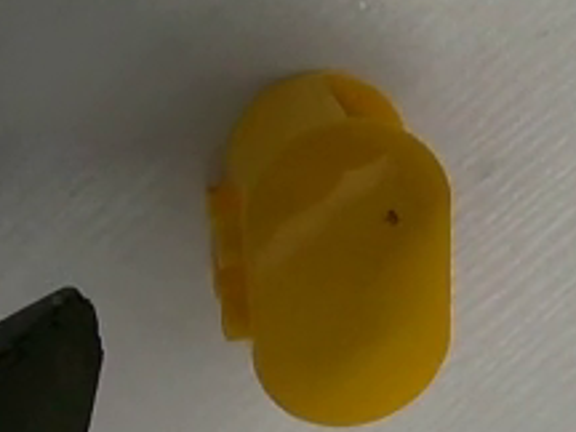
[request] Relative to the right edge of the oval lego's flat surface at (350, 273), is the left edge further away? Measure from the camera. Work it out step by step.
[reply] Normal (right, down, forward): [0.17, 0.38, -0.91]
Result: No.
